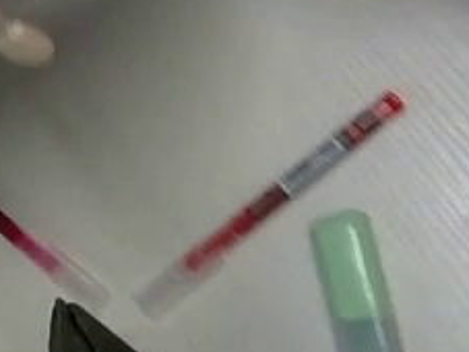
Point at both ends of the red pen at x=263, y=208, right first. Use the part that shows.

x=397, y=96 and x=142, y=308

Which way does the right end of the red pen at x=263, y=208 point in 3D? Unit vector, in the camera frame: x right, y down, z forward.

(0.74, -0.67, -0.11)

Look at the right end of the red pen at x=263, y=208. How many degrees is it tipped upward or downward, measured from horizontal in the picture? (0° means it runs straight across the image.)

Upward by 40°

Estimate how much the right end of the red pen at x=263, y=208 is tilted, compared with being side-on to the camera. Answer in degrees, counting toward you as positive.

6

